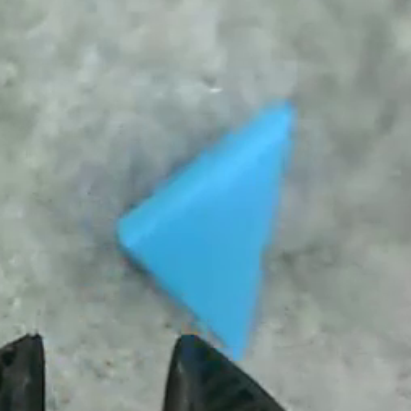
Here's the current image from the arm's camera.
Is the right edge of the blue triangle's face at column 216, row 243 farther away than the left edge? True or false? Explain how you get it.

Normal (right, down, forward): (0.17, 0.51, -0.84)
Result: true

